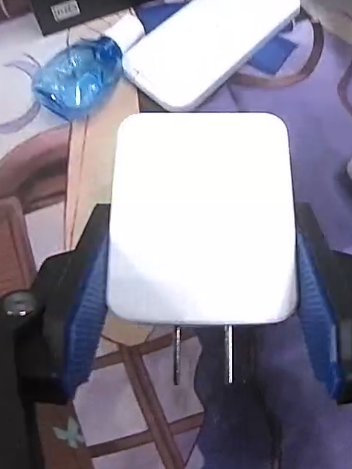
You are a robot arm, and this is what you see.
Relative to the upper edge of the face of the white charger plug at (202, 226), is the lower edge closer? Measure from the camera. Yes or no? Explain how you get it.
Normal (right, down, forward): (-0.05, -0.19, -0.98)
Result: Yes.

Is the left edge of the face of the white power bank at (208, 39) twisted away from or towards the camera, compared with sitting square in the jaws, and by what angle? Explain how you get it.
Normal (right, down, forward): (-0.07, -0.29, -0.95)
Line between the fingertips: (1.00, 0.01, -0.04)
Result: 2° away.

